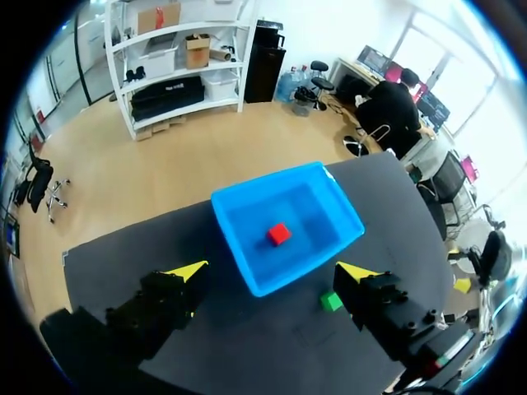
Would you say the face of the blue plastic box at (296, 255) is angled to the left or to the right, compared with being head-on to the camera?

Right

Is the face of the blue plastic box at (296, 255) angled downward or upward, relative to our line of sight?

Up

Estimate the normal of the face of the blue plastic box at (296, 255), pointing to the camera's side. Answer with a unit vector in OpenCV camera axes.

(0.18, -0.47, -0.86)

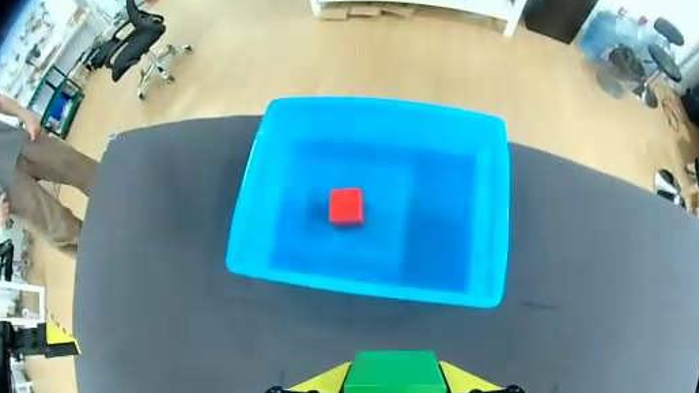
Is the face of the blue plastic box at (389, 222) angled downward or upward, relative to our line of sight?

Up

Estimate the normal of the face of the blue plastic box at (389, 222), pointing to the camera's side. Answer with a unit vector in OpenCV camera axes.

(-0.15, -0.32, -0.93)

